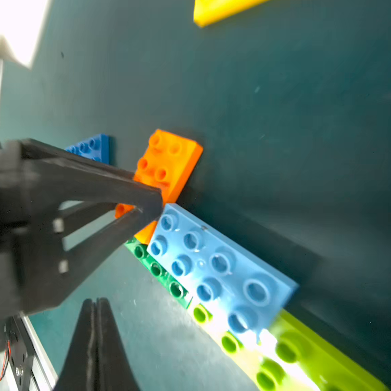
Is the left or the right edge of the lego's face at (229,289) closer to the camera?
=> right
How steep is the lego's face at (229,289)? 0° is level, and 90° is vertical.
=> 2 degrees
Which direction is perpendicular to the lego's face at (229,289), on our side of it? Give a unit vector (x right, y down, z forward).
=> [-0.44, -0.04, -0.90]
